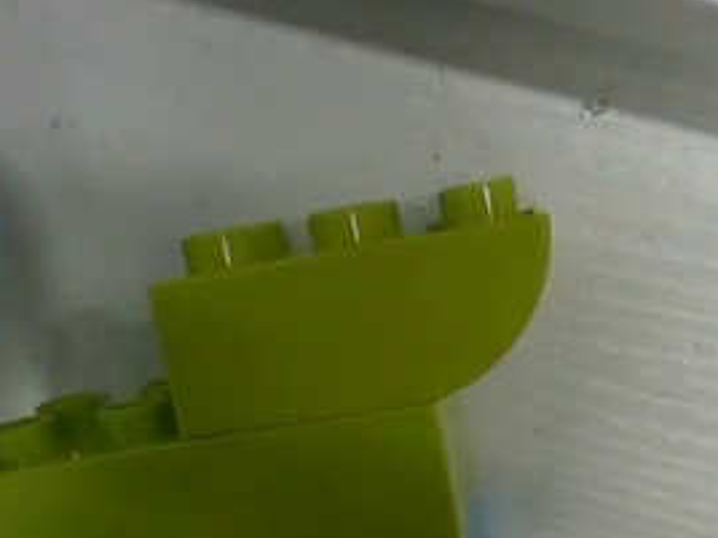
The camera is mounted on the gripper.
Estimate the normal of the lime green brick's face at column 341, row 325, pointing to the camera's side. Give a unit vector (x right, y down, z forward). [-0.14, 0.08, -0.99]
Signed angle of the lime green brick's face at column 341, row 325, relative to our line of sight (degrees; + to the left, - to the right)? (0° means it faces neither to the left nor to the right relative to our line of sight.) 9
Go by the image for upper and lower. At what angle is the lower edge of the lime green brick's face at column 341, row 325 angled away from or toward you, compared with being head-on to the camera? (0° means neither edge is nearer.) 8 degrees away from me.
